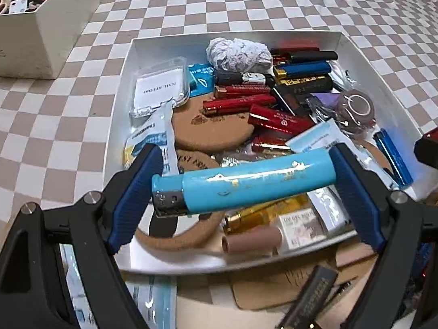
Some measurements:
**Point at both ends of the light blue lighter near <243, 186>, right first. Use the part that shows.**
<333, 164> and <152, 198>

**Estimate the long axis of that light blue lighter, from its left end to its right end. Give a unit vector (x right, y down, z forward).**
(0.99, -0.16, 0.00)

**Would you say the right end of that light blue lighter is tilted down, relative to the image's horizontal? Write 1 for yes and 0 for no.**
0

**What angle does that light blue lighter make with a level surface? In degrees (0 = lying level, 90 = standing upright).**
4 degrees

